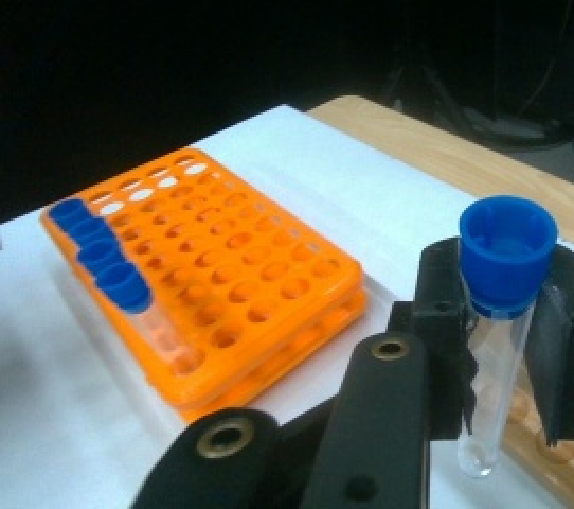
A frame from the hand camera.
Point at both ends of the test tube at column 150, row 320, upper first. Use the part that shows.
column 108, row 266 and column 190, row 371

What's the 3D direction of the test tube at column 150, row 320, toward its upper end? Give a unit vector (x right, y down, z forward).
x=-0.21, y=-0.68, z=-0.70

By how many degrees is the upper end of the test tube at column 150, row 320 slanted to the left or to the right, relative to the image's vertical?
Left by 38°.

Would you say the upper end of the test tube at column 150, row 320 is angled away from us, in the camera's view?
Nope.

